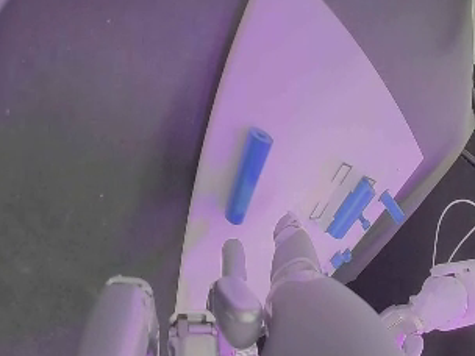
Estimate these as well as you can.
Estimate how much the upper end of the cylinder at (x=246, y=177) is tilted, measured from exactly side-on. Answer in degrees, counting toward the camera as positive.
28

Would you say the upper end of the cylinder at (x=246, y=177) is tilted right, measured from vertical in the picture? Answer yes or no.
Yes

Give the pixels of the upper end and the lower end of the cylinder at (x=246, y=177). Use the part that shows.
(x=261, y=131) and (x=232, y=223)

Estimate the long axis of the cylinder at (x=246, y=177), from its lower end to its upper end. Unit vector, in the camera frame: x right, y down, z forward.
(0.29, -0.84, -0.46)

